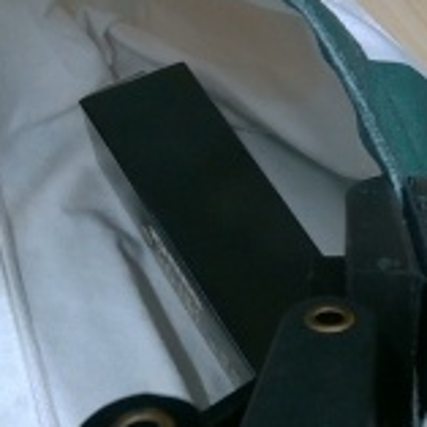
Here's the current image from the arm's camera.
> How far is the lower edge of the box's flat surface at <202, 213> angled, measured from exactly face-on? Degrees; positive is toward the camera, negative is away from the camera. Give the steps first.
Normal (right, down, forward): [0.00, -0.42, -0.91]
Result: 25
